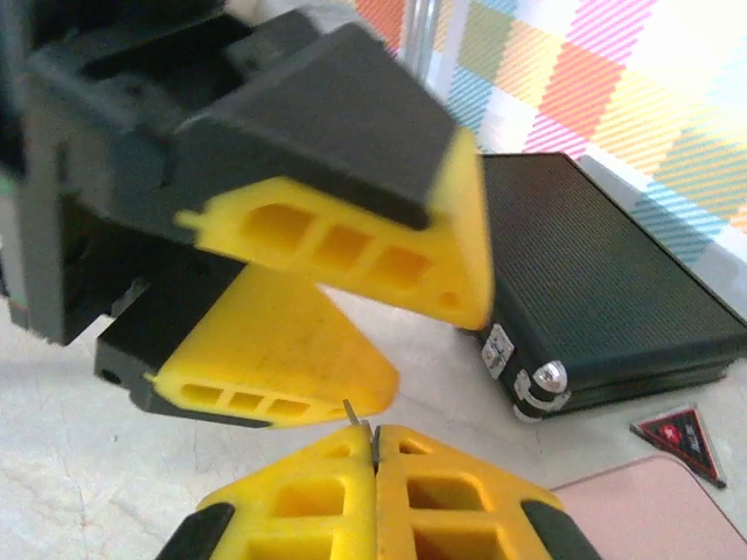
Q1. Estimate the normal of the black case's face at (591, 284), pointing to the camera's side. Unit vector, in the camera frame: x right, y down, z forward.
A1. (0.12, -0.72, -0.69)

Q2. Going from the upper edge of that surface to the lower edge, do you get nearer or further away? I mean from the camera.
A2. nearer

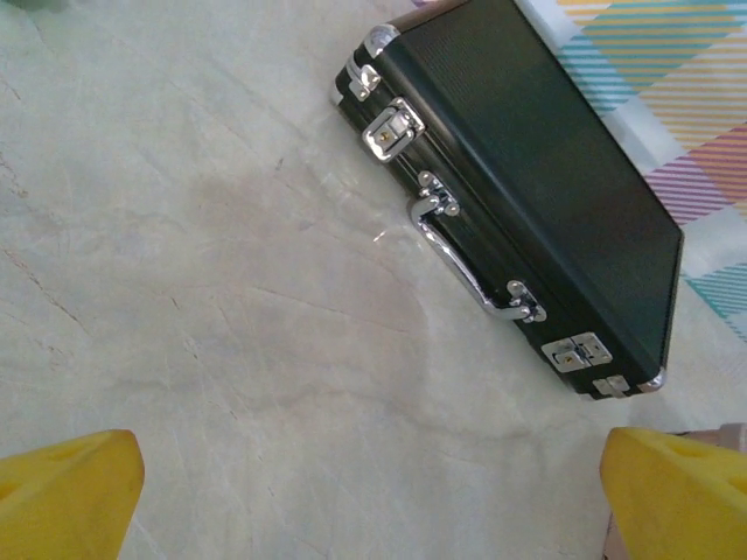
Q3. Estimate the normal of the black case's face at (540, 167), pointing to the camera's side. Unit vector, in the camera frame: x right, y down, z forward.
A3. (0.55, -0.33, -0.77)

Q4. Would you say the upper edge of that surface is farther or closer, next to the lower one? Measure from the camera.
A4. farther

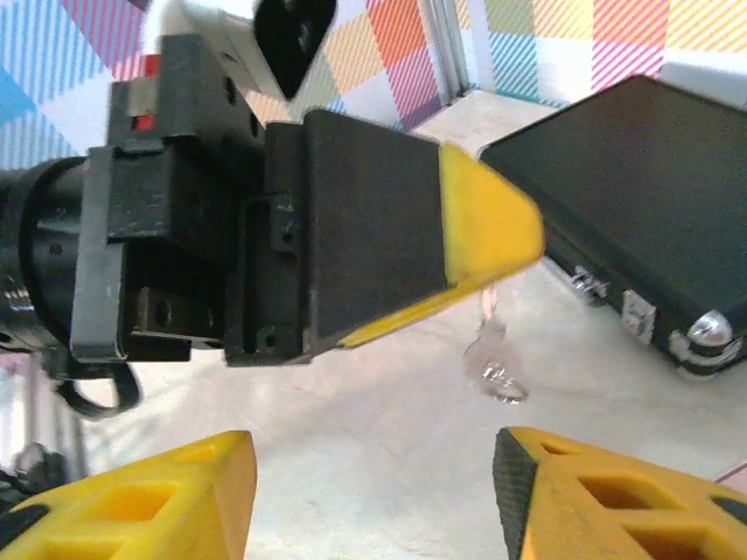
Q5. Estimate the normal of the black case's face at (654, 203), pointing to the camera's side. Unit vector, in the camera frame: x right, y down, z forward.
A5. (-0.31, -0.67, -0.67)

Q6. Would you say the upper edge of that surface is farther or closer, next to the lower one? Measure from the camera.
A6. farther

